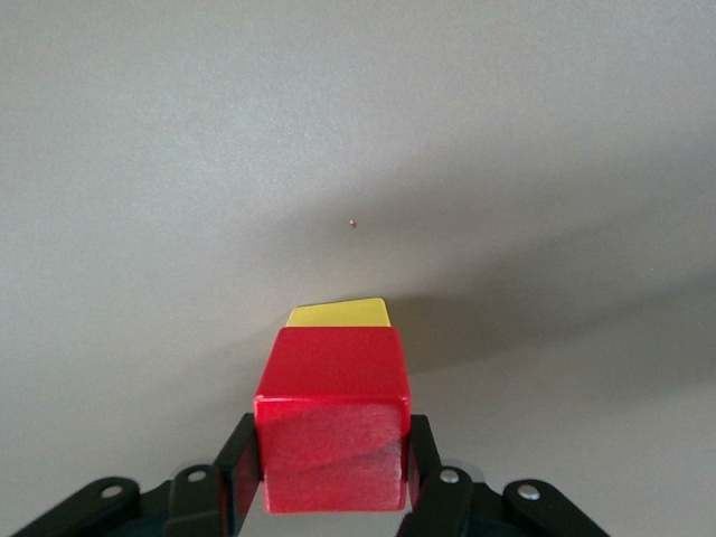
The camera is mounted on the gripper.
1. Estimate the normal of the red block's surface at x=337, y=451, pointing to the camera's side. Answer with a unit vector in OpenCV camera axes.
x=-0.02, y=0.25, z=-0.97
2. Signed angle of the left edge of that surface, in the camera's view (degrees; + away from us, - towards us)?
4
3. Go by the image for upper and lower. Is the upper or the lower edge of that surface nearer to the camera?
The upper edge
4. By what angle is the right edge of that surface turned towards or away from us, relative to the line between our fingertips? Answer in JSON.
{"direction": "towards", "degrees": 1}
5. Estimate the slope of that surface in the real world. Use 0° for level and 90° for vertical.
4°
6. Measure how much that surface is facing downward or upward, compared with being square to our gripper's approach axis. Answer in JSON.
{"direction": "down", "degrees": 10}
